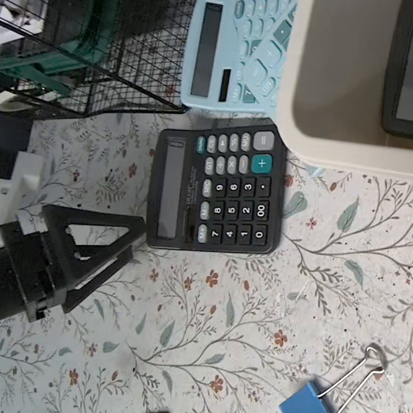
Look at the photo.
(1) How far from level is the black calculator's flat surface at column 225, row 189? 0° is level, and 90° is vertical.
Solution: 8 degrees
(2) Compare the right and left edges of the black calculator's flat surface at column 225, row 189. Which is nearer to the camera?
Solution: Right
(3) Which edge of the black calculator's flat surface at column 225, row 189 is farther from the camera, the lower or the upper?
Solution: Upper
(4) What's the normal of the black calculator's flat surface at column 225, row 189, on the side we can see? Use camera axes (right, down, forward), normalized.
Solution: [-0.66, -0.16, -0.74]
